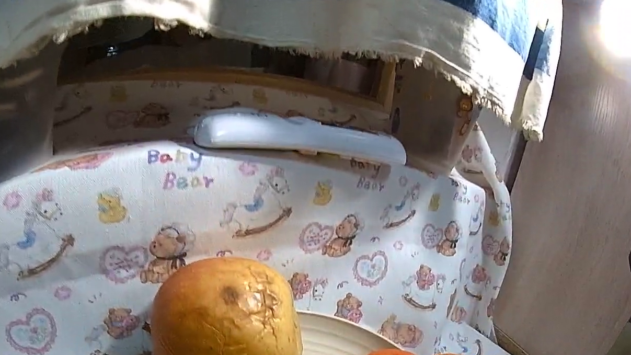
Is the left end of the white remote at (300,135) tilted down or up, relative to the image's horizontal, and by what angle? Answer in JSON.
{"direction": "up", "degrees": 7}
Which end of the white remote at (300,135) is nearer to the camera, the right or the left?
Left.
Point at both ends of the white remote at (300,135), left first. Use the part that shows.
(191,129) and (407,157)
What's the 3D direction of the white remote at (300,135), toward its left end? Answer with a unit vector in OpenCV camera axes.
[-0.90, -0.09, -0.44]
